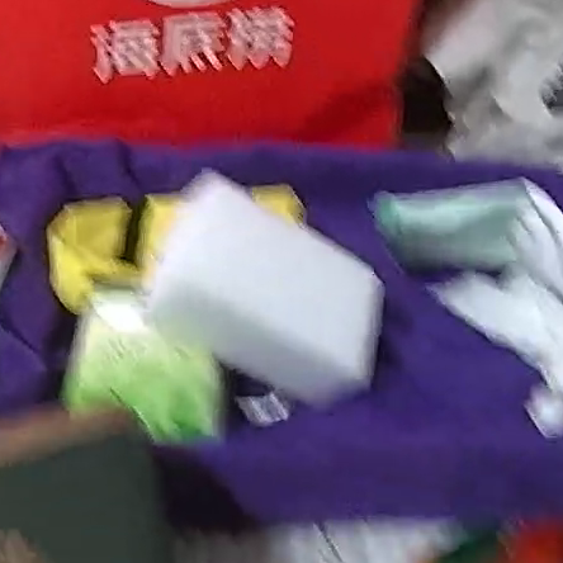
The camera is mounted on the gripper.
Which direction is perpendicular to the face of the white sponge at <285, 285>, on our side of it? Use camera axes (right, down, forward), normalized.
(0.55, -0.37, -0.75)
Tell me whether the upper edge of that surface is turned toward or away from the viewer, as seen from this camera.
Away.
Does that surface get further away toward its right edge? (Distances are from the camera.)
Yes.
